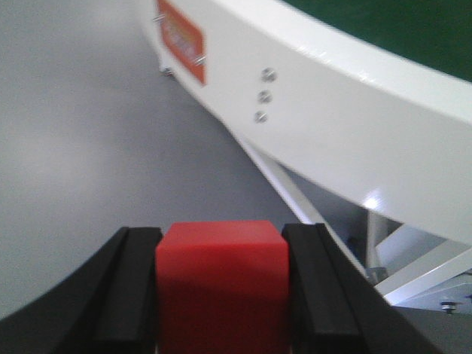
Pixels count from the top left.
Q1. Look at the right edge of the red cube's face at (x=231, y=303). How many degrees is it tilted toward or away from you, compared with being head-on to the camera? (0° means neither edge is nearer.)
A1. 2 degrees away

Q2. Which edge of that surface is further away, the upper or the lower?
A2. Lower

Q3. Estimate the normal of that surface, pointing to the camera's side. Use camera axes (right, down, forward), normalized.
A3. (0.05, 0.25, -0.97)

